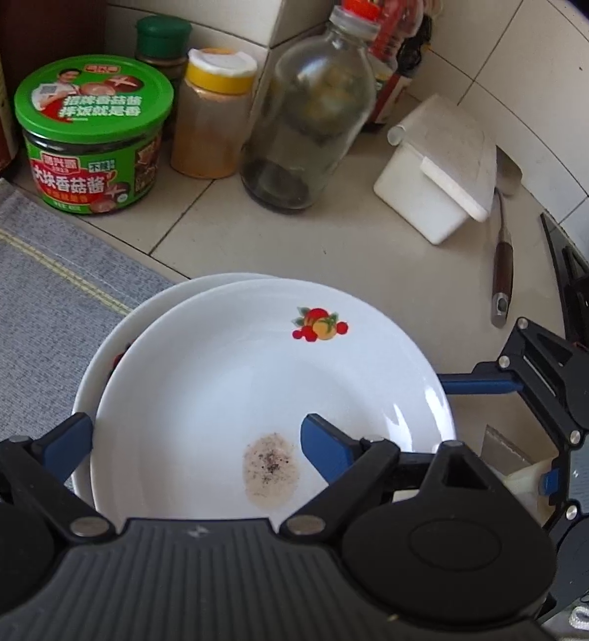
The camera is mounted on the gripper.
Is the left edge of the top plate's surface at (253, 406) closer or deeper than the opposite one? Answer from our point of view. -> closer
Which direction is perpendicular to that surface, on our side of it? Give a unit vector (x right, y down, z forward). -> x=0.39, y=-0.20, z=-0.90
